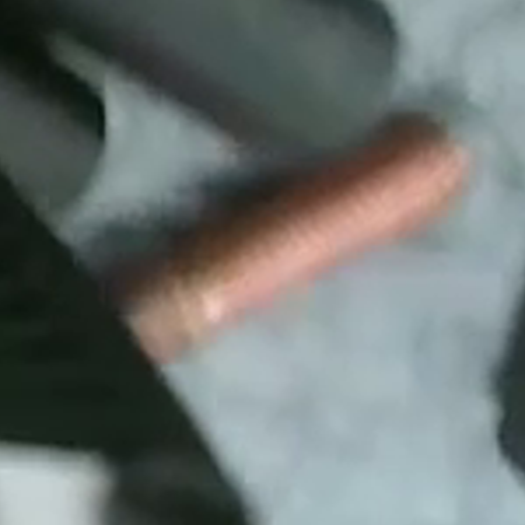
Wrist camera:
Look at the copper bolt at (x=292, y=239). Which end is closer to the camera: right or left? the left end
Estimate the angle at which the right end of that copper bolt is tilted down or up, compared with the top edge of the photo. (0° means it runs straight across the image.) up by 29°
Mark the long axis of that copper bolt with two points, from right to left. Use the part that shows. (x=461, y=146) and (x=131, y=327)
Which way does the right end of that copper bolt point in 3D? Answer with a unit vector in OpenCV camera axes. (0.84, -0.53, 0.15)
